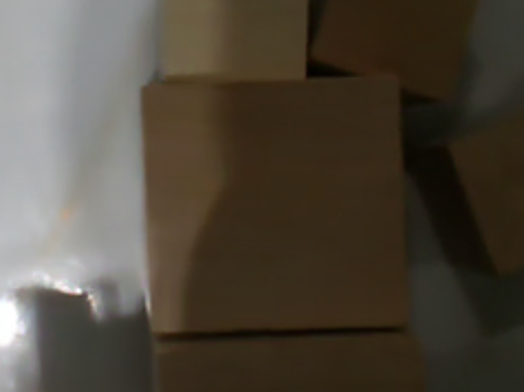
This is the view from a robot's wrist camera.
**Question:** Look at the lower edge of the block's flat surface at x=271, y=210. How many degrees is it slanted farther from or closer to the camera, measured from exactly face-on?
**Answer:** farther by 2 degrees

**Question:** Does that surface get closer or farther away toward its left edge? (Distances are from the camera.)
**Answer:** closer

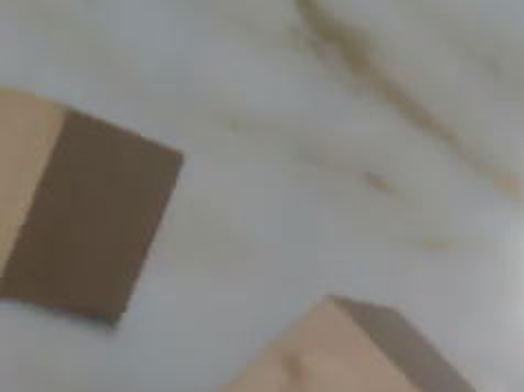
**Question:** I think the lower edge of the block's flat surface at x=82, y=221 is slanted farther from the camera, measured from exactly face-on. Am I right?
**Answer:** yes

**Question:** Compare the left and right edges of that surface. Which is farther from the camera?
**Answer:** right

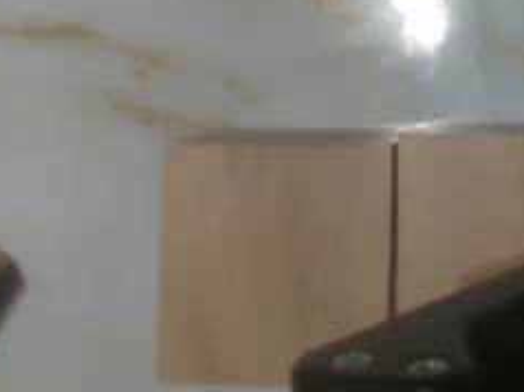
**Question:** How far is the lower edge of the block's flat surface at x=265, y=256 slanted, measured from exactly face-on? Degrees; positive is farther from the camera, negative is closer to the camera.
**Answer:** 10

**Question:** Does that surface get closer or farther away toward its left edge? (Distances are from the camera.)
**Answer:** farther away

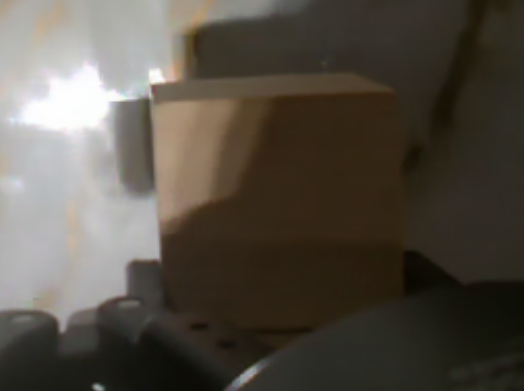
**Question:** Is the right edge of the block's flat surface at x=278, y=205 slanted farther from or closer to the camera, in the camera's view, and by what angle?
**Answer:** farther by 5 degrees

